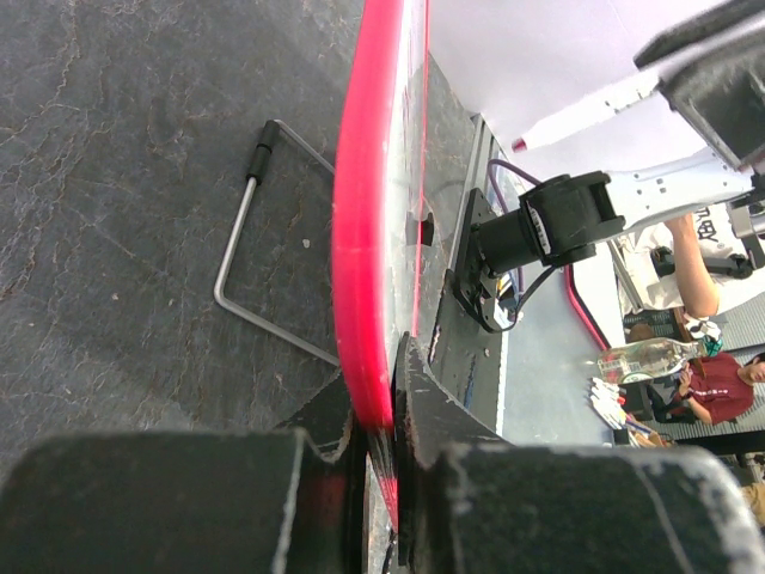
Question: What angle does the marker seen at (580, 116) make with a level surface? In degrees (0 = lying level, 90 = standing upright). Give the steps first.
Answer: Ends: right (659, 79); left (512, 148)
Axis, left to right (right, down, forward): x=0.90, y=-0.43, z=0.00
Up: x=0.77, y=-0.30, z=-0.55
Result: 56°

